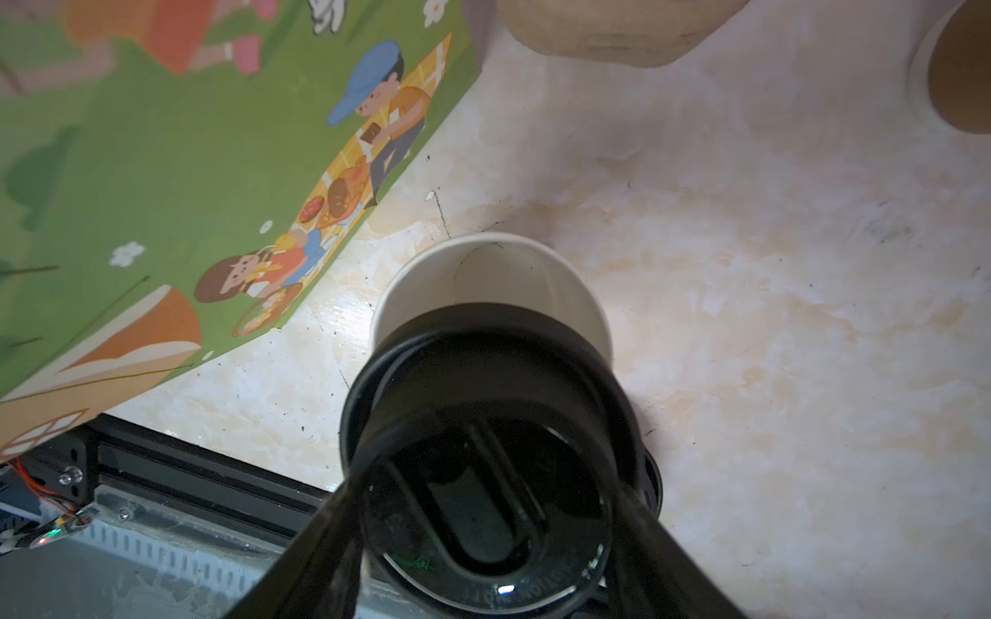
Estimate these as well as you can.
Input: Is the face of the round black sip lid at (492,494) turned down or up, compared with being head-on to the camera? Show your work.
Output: Normal (right, down, forward): x=-0.03, y=0.28, z=-0.96
Result: Down
